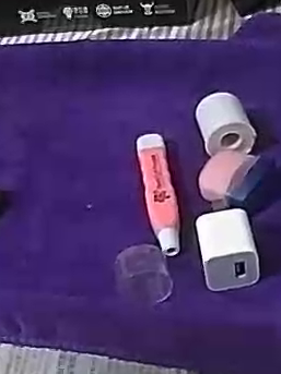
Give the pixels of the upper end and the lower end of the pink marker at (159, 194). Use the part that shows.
(147, 133) and (173, 255)
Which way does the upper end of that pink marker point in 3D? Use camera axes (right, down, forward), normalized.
[-0.13, -0.71, 0.69]
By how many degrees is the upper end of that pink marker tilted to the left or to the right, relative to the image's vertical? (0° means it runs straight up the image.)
12 degrees to the left.
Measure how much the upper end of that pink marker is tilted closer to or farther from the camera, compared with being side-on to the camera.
43 degrees farther from the camera.
